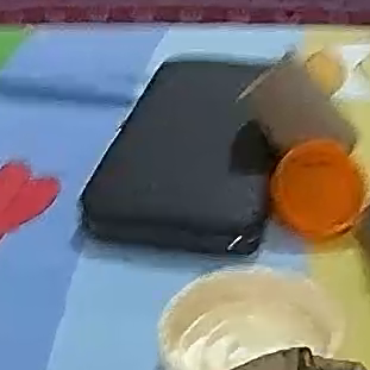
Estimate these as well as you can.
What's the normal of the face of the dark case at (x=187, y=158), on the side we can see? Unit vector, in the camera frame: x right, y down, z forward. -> [-0.03, -0.81, -0.59]
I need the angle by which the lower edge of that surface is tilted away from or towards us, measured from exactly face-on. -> Towards by 56°
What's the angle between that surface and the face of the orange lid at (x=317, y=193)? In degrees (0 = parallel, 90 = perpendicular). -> 43°
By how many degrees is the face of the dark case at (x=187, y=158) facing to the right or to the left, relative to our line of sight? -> Left by 3°
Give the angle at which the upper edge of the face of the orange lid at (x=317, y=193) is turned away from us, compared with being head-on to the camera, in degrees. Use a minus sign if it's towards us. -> 11
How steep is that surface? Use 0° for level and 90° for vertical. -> 44°
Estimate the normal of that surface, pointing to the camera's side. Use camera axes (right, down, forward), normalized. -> [0.06, -0.20, -0.98]
